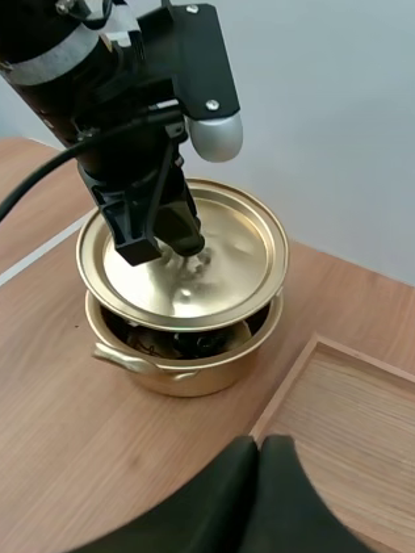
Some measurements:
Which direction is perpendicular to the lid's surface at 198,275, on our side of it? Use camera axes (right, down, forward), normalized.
[0.04, -0.65, -0.76]

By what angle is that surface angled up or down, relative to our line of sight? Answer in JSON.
{"direction": "up", "degrees": 41}

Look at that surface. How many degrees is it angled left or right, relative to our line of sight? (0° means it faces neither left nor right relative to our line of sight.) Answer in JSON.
{"direction": "right", "degrees": 2}

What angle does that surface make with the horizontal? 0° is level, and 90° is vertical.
8°.

